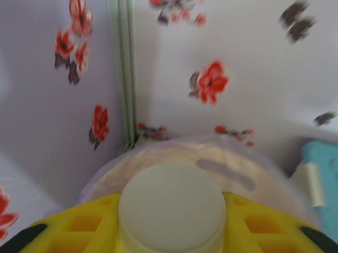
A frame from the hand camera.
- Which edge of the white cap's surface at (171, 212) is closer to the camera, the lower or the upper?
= the lower edge
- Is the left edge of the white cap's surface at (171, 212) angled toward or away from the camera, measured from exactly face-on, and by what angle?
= toward the camera by 2°
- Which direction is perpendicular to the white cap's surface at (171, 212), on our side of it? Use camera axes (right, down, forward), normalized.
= x=0.02, y=-0.82, z=-0.57
